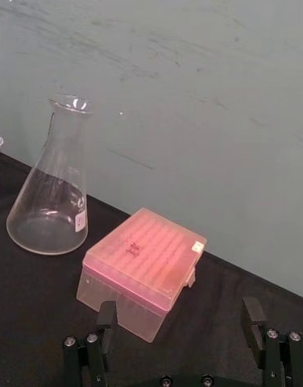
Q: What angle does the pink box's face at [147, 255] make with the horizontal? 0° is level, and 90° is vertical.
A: 2°
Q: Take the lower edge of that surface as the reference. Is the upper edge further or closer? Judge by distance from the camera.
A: further
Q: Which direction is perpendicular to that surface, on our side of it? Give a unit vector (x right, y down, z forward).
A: x=0.33, y=-0.83, z=-0.45
